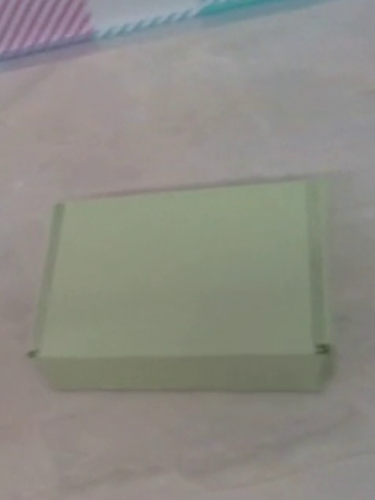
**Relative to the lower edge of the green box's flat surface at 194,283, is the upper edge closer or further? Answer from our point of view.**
Further

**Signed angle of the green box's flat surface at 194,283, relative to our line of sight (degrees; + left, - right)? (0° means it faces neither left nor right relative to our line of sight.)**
8

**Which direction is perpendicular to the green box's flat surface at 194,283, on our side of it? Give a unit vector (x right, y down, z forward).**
(-0.14, -0.57, -0.81)

